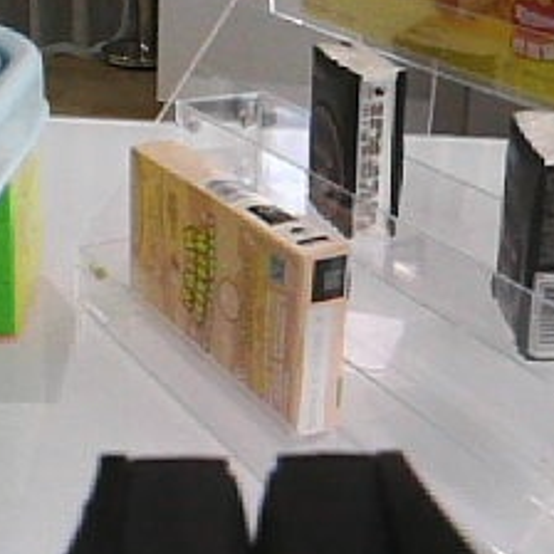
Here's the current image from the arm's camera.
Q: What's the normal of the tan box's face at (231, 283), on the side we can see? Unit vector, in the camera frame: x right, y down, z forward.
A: (-0.84, 0.17, -0.52)
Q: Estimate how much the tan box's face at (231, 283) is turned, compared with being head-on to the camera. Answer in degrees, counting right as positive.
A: -61
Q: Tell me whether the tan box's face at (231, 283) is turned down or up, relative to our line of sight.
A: Down
